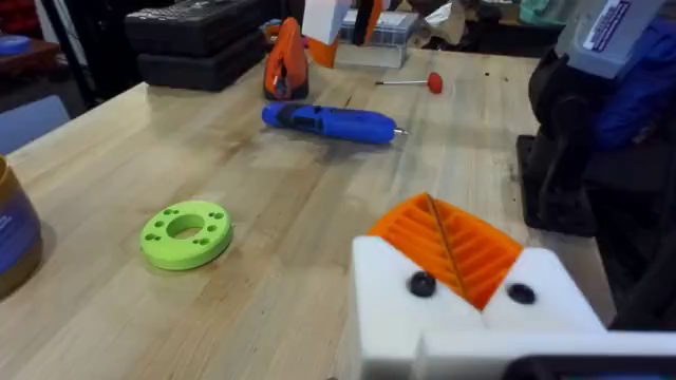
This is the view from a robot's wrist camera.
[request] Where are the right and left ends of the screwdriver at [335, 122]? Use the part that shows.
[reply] [408, 134] and [262, 111]
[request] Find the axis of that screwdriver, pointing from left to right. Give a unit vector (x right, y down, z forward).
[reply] x=0.93, y=0.20, z=-0.30
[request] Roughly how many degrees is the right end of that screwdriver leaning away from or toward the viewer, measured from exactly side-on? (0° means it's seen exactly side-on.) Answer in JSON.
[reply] {"direction": "toward", "degrees": 21}
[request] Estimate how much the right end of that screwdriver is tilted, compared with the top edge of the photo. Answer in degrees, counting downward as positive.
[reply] 9
